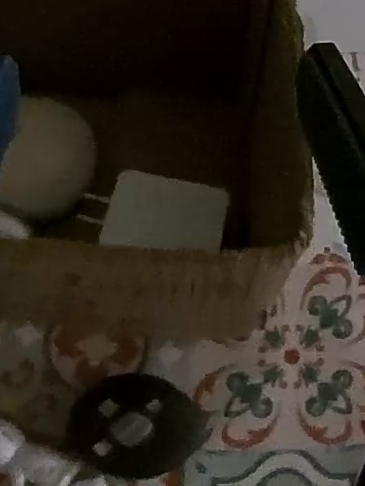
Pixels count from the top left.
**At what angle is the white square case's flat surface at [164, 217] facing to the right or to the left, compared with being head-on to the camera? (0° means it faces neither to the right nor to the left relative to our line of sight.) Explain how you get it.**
Normal (right, down, forward): [0.03, -0.30, -0.95]
Result: 0°

